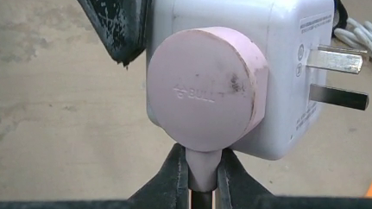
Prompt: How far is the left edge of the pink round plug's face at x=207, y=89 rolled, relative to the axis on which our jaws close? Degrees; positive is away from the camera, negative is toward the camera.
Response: 20

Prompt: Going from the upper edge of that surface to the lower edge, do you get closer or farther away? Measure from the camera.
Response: farther away

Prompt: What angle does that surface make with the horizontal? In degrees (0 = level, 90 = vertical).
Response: 59°

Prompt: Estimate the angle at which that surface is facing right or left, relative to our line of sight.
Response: 21° left

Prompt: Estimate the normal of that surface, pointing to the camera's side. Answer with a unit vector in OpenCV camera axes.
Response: (-0.40, 0.21, -0.89)

